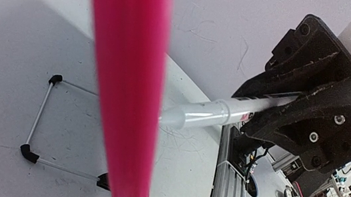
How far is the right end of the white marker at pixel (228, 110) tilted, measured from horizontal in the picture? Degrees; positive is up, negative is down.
11

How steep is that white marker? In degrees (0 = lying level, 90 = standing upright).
25°

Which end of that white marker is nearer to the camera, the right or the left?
left

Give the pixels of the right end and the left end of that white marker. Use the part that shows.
(297, 95) and (159, 123)

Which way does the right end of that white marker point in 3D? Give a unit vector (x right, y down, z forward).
[0.86, -0.10, 0.50]

